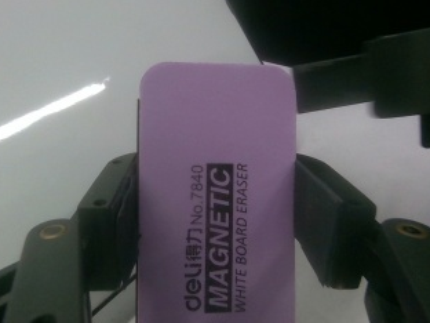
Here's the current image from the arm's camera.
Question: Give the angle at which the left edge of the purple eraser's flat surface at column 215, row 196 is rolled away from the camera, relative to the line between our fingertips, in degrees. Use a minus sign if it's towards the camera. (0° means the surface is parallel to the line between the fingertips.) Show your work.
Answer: Normal (right, down, forward): x=0.11, y=-0.02, z=-0.99
Line between the fingertips: x=1.00, y=0.00, z=0.10
Result: 0

